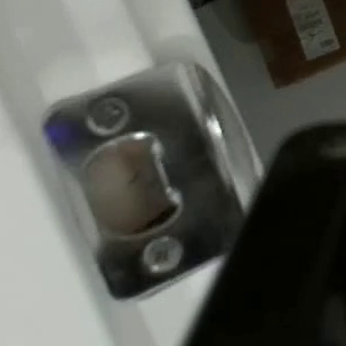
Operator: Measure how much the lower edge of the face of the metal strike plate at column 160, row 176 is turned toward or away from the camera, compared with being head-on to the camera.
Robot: toward by 7 degrees
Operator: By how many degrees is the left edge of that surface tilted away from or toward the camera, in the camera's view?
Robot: toward by 3 degrees
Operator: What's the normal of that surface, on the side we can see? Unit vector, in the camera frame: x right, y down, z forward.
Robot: (0.06, -0.13, -0.99)
